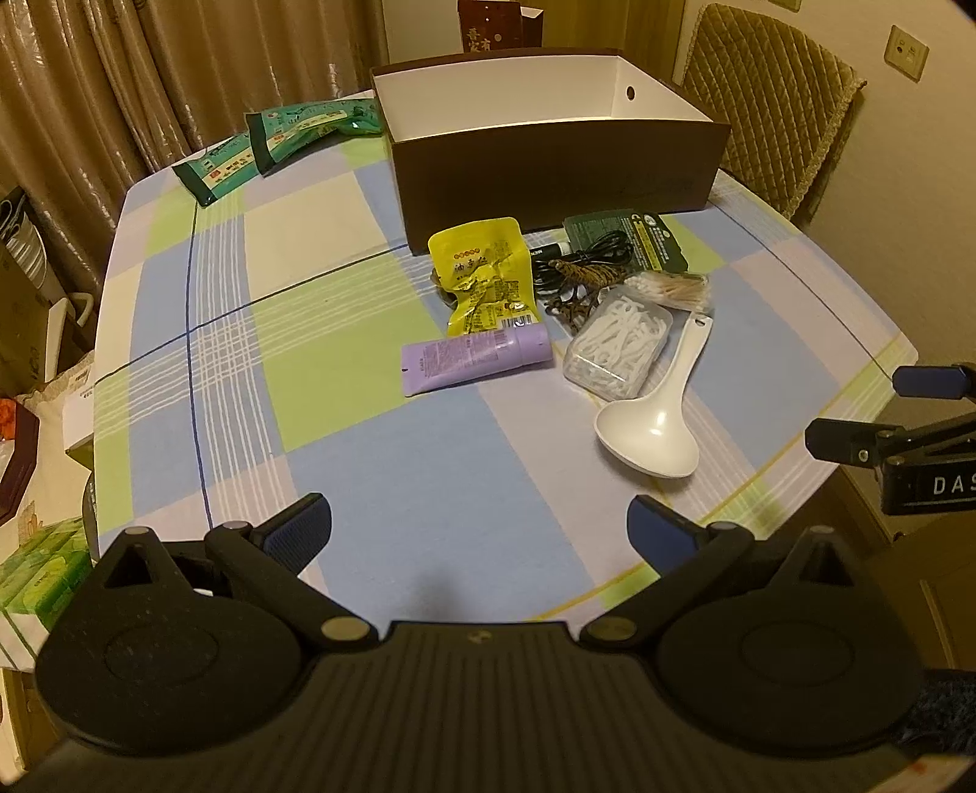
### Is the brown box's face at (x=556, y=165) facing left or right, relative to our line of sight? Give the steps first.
Normal (right, down, forward): (0.26, 0.84, -0.48)
Result: Right

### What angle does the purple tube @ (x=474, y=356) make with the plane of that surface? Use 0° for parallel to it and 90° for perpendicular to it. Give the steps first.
Ends: right (x=549, y=339); left (x=399, y=374)
Axis, left to right (right, down, forward): (0.97, -0.21, -0.12)
Other normal: (0.26, 0.84, -0.48)
Result: 8 deg

